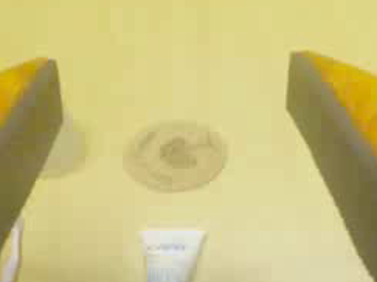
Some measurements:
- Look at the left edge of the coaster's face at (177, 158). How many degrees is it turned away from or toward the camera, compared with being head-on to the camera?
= Away from the camera by 8°
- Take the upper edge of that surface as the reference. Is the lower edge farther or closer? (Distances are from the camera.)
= Closer
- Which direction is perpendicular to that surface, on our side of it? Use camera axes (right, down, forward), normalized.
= x=-0.11, y=-0.46, z=-0.88
